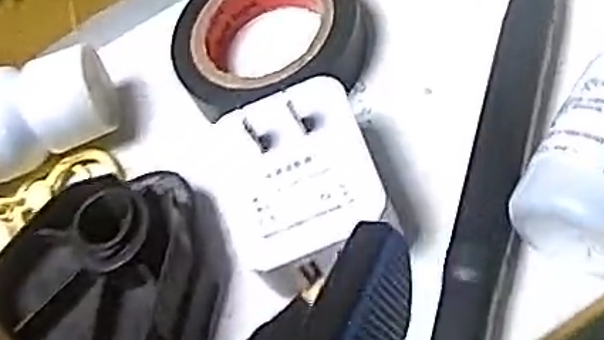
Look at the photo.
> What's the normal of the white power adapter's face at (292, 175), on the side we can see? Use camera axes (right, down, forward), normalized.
[-0.32, -0.49, -0.81]
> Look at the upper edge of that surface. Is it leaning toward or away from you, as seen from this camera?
away from me
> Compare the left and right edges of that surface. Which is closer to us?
the right edge
